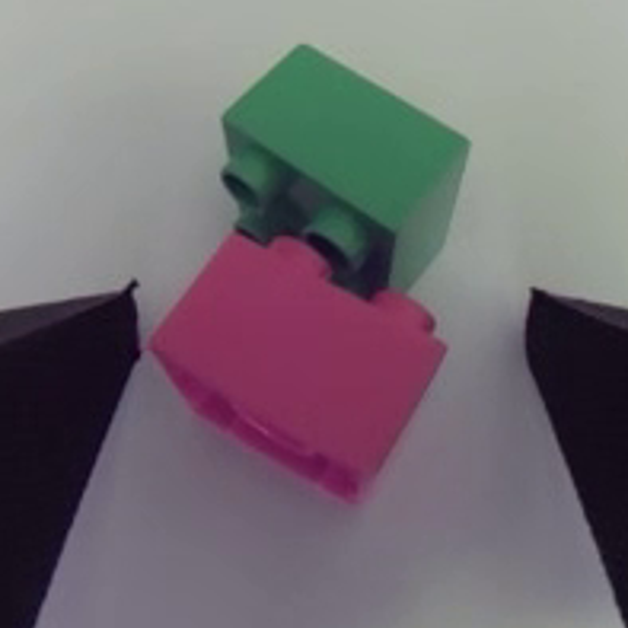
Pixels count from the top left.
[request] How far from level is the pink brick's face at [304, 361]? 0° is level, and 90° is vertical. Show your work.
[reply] Normal (right, down, forward): (-0.05, -0.31, -0.95)
Up: (-0.03, -0.38, -0.92)
Result: 5 deg.
